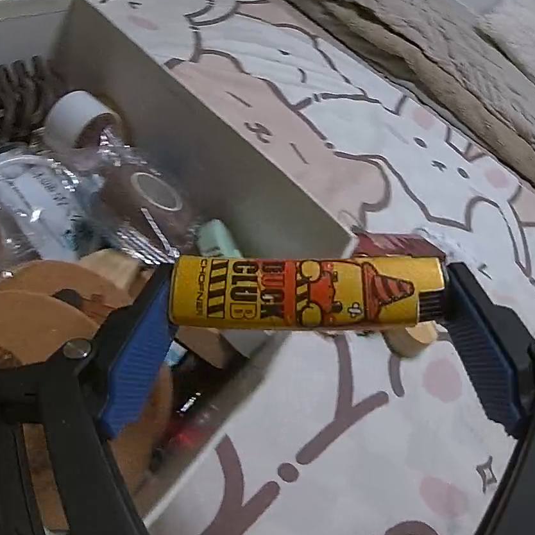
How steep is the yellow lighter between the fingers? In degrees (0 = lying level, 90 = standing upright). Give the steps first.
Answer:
Ends: left (168, 294); right (448, 287)
Axis, right to left (right, down, forward): (-1.00, 0.01, 0.07)
Up: (0.35, -0.56, -0.76)
Result: 24°
